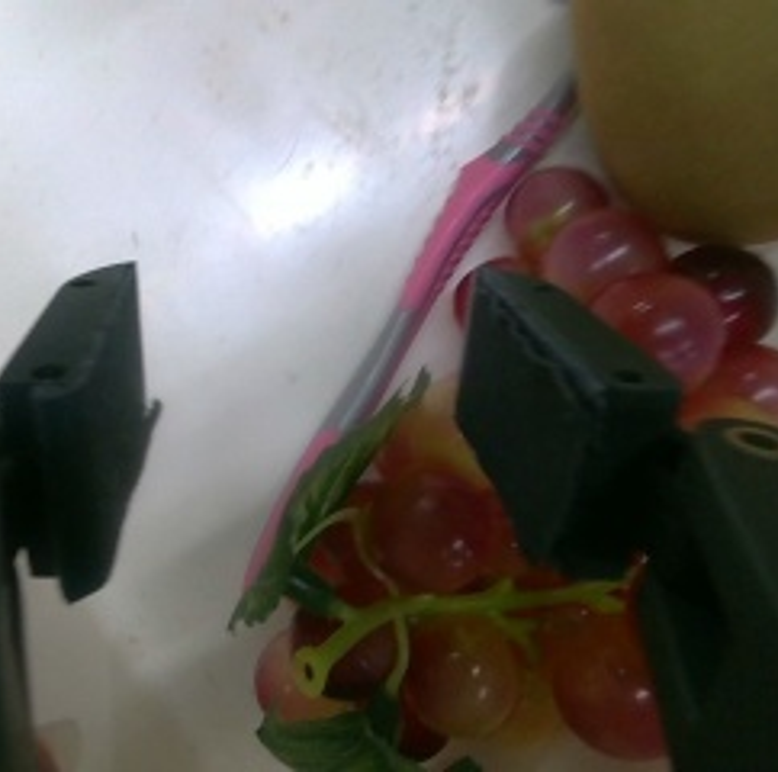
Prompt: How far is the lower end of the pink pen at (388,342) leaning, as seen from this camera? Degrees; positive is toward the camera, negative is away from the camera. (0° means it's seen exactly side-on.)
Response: -2

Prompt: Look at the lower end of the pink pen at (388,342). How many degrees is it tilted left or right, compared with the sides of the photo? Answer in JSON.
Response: {"direction": "left", "degrees": 32}

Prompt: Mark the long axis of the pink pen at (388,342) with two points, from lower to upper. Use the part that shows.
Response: (236,580) and (558,73)

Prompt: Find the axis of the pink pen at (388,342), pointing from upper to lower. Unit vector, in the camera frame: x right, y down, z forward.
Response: (-0.53, 0.84, 0.09)

